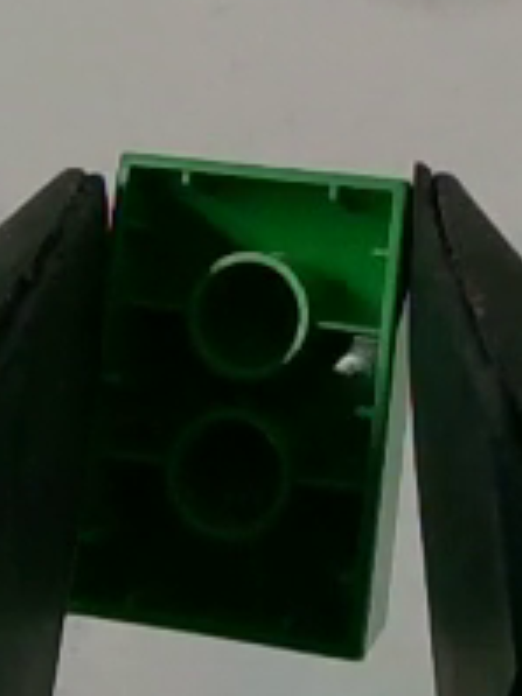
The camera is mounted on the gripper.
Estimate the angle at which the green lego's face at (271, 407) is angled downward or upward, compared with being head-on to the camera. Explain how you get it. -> Normal (right, down, forward): [-0.17, -0.07, -0.98]
Result: 2 deg upward
